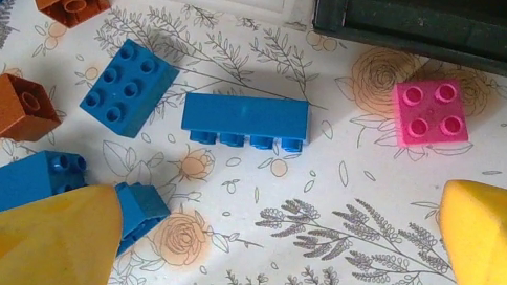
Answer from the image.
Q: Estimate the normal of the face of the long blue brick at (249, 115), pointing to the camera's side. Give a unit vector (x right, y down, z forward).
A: [-0.18, -0.10, -0.98]
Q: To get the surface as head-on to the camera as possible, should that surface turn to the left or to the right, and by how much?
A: Turn it 11° right
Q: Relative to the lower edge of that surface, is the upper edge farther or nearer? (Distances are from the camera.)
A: Farther
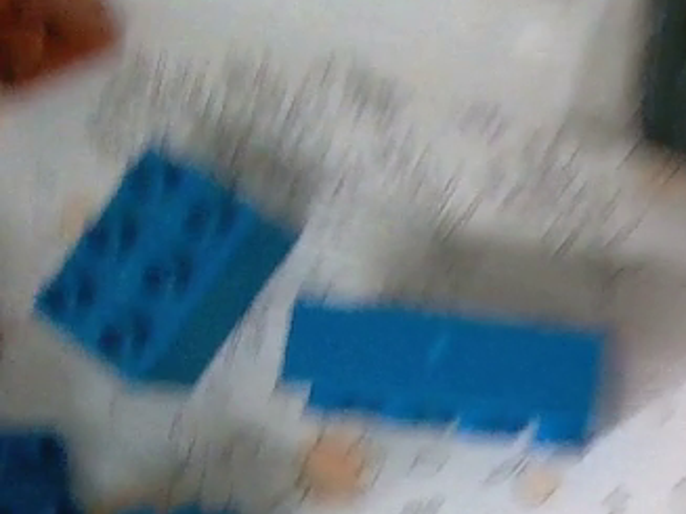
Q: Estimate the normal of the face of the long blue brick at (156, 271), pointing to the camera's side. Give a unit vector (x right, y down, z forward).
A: [-0.41, -0.20, -0.89]
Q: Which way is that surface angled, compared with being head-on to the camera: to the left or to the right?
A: Left
